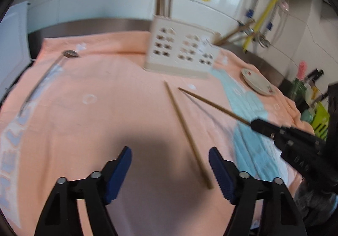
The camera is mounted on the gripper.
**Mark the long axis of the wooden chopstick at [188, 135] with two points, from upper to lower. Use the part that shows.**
[164, 81] and [211, 188]

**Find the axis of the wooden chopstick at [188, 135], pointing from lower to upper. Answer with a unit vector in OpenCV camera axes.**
[-0.28, -0.75, 0.60]

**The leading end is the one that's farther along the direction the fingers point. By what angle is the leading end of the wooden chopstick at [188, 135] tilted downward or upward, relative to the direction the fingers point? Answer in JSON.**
{"direction": "up", "degrees": 35}

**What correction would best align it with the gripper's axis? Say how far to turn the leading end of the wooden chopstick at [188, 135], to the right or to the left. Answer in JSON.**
{"turn": "right", "degrees": 19}

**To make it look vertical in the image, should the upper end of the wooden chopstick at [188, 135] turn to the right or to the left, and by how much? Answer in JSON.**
{"turn": "right", "degrees": 23}

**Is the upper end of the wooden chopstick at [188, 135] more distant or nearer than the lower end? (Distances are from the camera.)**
more distant

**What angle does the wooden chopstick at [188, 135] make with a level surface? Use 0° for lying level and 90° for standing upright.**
1 degree

